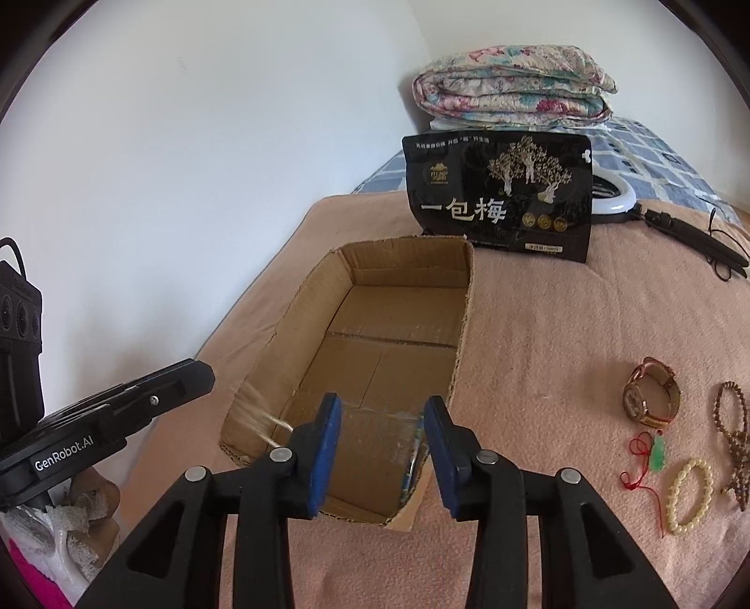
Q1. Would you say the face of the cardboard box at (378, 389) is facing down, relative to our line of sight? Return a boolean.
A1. false

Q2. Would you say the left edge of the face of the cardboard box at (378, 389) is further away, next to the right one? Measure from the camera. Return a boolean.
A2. true

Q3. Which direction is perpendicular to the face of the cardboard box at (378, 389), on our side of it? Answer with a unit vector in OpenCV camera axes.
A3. [-0.33, -0.69, -0.65]

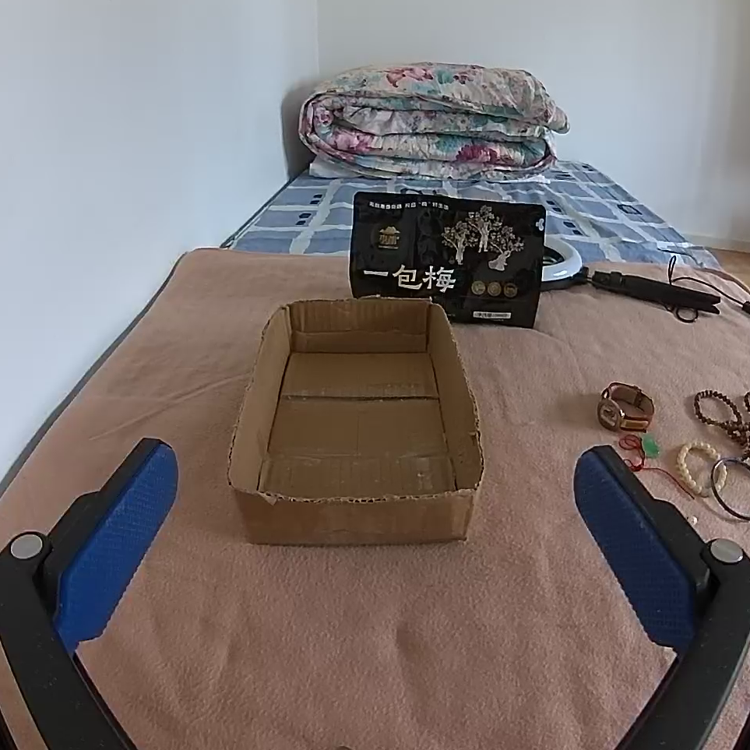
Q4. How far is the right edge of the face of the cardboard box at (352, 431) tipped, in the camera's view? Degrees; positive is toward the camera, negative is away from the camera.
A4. 3

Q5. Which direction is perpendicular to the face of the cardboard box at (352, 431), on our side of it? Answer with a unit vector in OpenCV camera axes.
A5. [-0.01, -0.81, -0.59]

